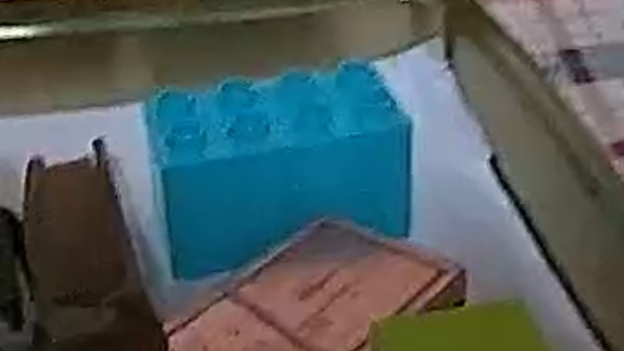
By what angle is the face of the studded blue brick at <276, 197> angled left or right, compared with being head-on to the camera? right by 15 deg
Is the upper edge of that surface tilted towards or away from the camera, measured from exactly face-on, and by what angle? towards the camera by 34 deg
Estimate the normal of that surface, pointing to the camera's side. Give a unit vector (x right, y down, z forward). (0.25, 0.52, -0.81)
